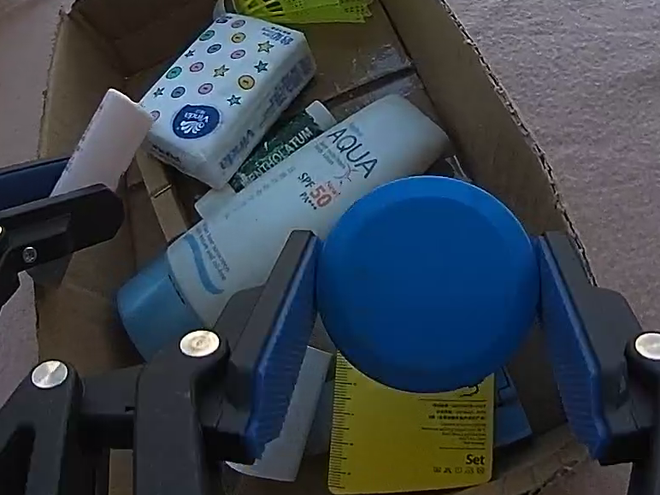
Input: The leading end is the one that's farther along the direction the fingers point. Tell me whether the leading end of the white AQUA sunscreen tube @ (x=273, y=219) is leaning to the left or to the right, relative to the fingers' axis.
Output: to the right
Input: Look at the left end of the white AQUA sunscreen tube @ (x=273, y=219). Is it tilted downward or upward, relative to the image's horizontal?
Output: downward
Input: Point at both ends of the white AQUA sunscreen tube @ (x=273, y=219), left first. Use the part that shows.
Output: (x=125, y=332) and (x=423, y=104)
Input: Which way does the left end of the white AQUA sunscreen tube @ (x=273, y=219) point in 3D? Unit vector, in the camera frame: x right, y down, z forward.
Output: [-0.78, 0.62, -0.03]
